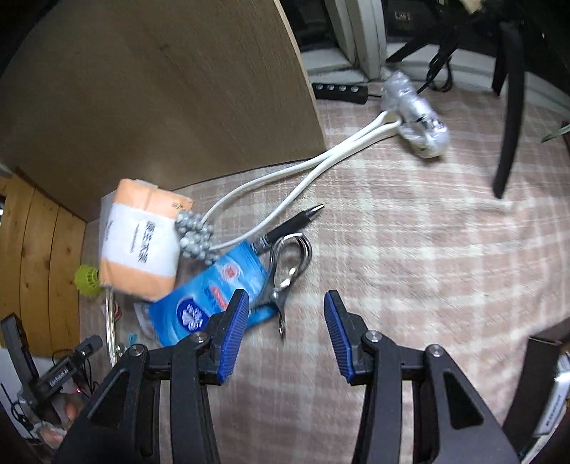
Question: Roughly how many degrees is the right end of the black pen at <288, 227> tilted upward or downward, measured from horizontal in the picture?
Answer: Upward by 32°.

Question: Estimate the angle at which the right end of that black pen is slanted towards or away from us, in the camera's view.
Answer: Towards us by 7°.

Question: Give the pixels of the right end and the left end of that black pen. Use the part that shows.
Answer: <324, 205> and <253, 249>

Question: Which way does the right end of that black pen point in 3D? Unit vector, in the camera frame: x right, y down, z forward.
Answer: (0.84, -0.53, -0.15)

